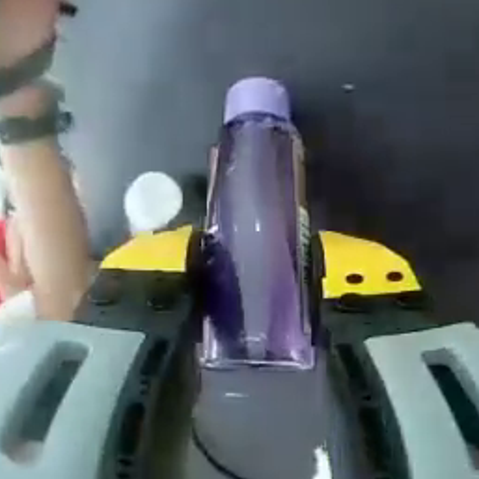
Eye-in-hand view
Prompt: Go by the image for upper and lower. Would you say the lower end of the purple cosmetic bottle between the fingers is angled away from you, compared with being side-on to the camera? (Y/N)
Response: N

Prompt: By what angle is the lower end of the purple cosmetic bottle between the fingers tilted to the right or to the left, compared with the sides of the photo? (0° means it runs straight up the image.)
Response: Left by 3°

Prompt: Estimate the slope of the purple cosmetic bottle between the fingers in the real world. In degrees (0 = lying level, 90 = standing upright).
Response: 23°

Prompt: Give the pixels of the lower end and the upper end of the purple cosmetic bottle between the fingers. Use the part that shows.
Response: (251, 369) and (264, 79)

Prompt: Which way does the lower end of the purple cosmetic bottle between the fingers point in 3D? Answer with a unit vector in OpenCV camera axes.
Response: [-0.07, 0.86, -0.50]

